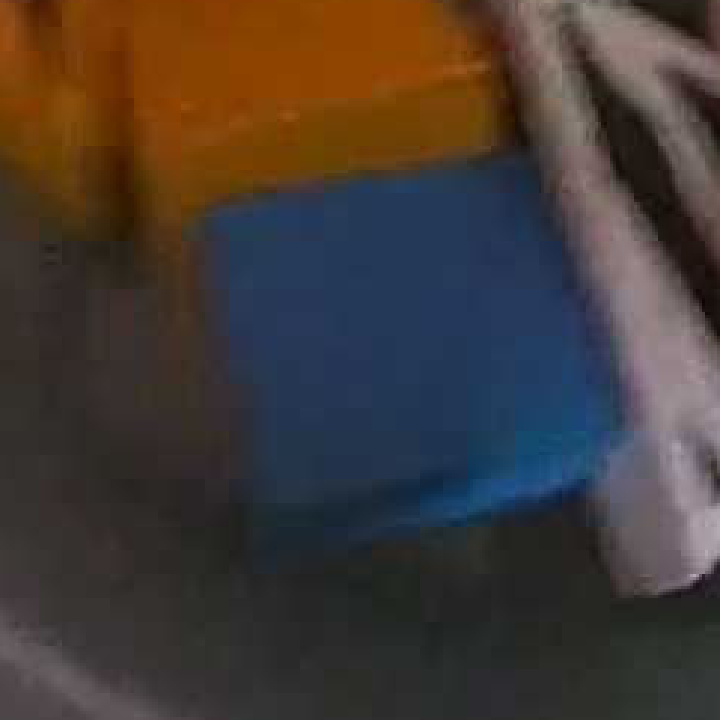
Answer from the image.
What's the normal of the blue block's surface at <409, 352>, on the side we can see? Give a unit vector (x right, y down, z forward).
(0.05, -0.24, -0.97)
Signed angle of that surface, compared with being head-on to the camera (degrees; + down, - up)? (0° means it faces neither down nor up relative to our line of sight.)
-14
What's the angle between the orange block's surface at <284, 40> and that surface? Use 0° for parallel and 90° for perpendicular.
16 degrees
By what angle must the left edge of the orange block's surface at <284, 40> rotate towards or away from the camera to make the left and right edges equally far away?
Turn it towards the camera by 7 degrees
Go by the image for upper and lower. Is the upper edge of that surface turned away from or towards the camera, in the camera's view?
Away
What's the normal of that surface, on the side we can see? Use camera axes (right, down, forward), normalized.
(-0.07, -0.47, -0.88)
